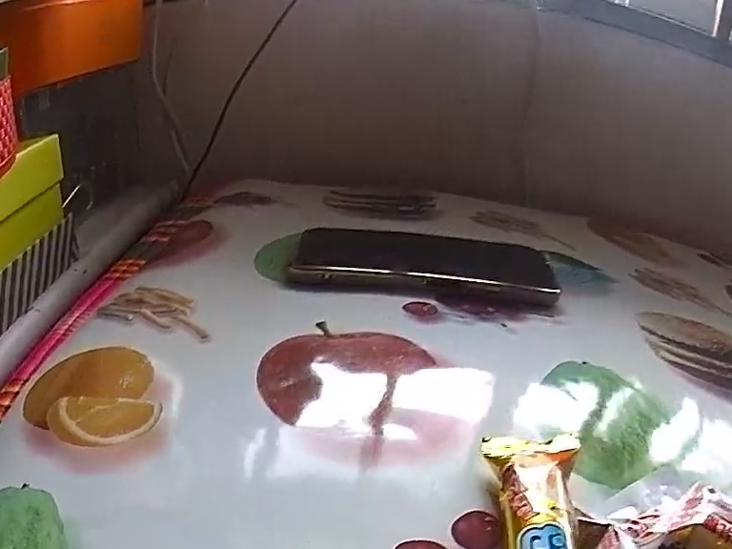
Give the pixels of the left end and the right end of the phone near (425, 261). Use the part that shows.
(287, 253) and (561, 280)
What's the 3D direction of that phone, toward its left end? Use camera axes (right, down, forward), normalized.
(-1.00, -0.07, 0.06)
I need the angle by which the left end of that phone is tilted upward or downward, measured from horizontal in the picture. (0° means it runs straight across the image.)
upward by 6°
